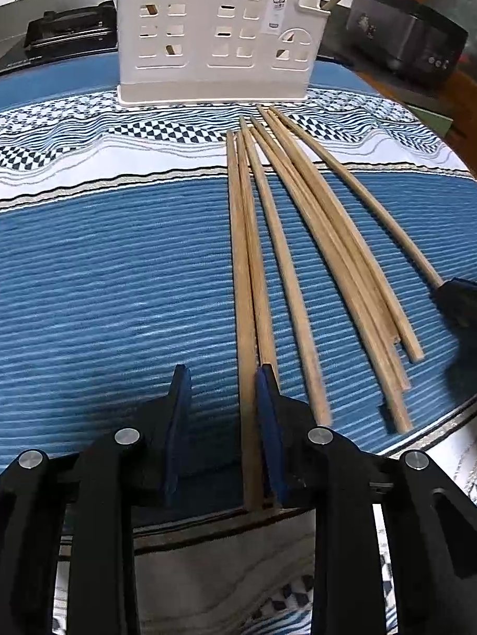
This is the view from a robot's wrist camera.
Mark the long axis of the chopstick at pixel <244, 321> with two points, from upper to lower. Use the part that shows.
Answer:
<229, 130> and <254, 510>
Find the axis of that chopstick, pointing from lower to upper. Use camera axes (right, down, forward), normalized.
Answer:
[-0.05, -0.89, 0.45]
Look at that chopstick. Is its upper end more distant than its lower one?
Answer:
Yes
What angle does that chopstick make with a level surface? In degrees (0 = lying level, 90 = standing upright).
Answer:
1°
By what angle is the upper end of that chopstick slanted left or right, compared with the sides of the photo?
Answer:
Left by 4°
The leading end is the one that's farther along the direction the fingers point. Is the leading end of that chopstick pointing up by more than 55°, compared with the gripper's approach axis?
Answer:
No
